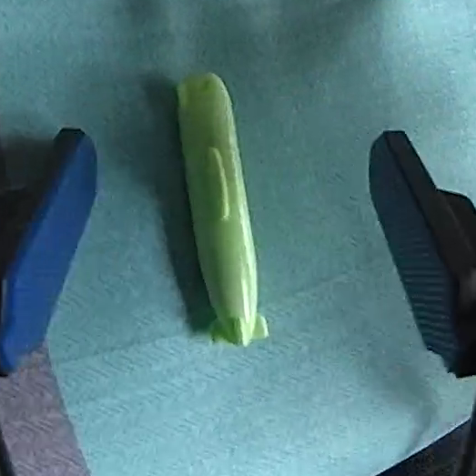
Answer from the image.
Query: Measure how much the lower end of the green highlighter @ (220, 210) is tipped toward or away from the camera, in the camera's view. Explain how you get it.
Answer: Ends: lower (243, 345); upper (199, 74)
Axis, upper to lower (right, down, forward): [0.16, 0.99, 0.06]
Result: 1° away from the camera
